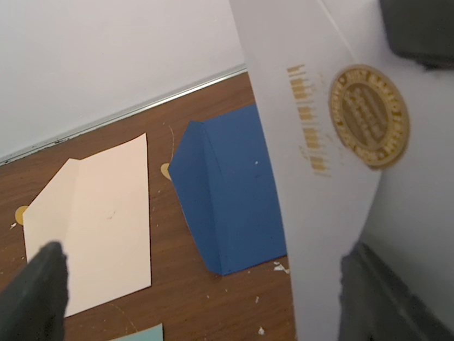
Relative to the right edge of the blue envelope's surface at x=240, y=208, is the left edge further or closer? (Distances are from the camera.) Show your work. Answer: Normal (right, down, forward): (-0.24, -0.64, -0.73)
Result: Further
